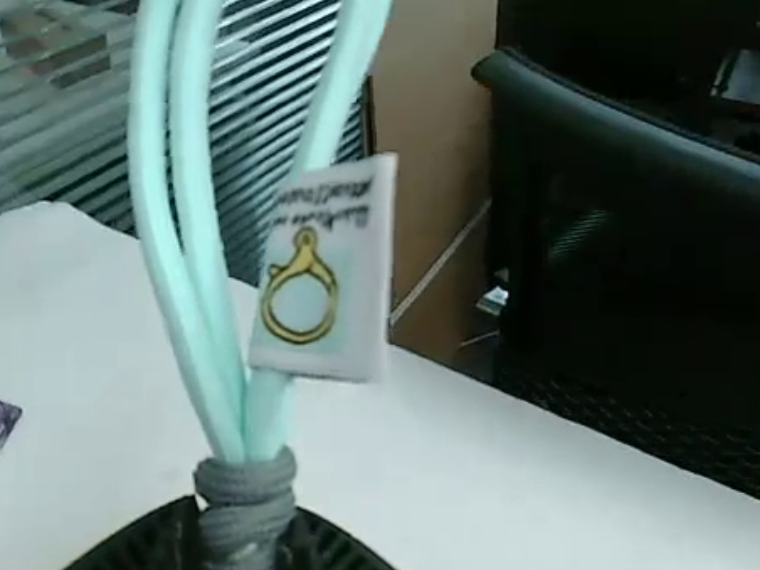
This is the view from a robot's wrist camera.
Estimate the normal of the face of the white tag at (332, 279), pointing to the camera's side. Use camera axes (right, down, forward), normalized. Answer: [-0.57, -0.15, -0.81]
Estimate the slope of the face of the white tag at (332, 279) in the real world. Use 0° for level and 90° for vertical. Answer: 55 degrees
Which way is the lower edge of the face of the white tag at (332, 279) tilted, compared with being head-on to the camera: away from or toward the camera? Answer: toward
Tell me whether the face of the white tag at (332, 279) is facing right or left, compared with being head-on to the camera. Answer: left
